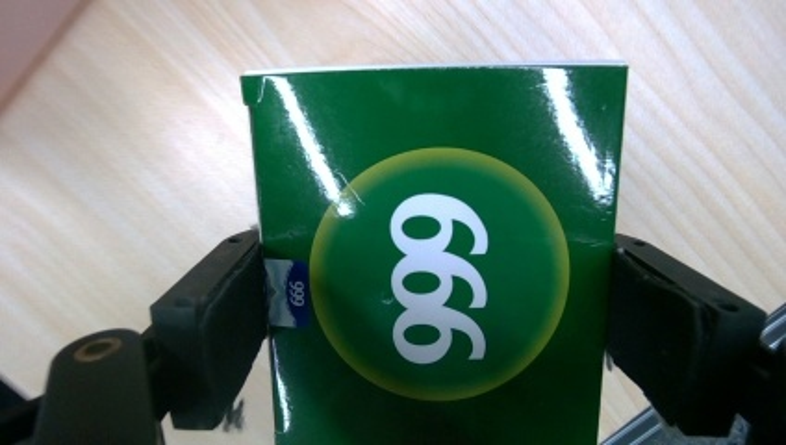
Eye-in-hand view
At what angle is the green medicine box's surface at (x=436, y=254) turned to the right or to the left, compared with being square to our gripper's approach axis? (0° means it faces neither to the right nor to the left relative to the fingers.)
2 degrees to the left.
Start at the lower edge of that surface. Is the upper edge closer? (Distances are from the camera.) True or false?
True.
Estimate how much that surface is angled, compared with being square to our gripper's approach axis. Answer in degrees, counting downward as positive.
-7
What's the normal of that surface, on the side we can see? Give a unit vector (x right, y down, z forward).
(-0.03, 0.20, -0.98)
